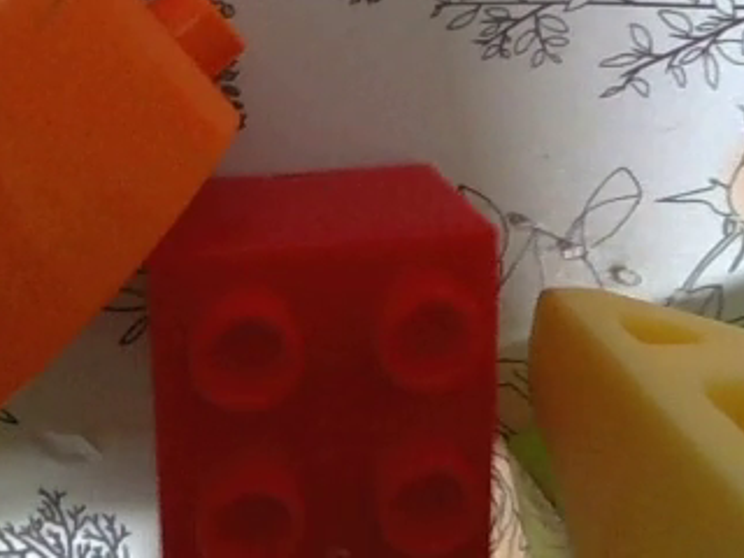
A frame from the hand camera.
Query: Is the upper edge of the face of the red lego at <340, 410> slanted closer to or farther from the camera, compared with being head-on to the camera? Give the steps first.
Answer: Normal (right, down, forward): [0.22, 0.46, -0.86]
Result: Closer to the camera
